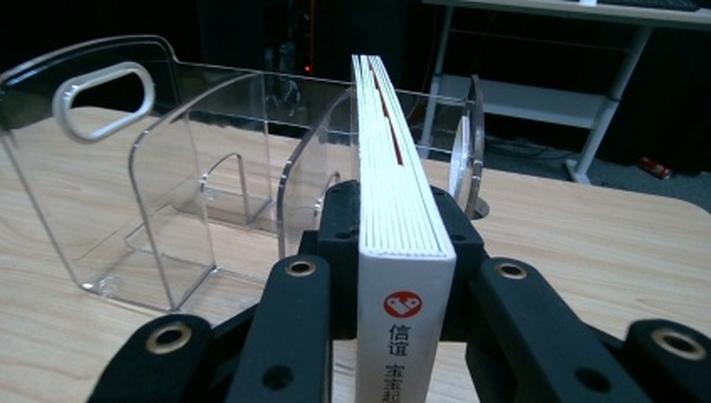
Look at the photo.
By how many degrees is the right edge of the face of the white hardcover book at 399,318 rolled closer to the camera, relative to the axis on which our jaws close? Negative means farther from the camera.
-2
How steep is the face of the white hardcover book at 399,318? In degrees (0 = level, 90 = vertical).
82 degrees
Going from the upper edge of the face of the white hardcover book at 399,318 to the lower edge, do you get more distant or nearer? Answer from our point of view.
more distant
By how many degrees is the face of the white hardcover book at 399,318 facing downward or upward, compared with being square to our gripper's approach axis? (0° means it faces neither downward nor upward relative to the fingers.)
down by 9 degrees
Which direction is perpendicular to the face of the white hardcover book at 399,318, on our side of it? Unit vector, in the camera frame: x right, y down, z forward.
[0.04, 0.45, -0.89]
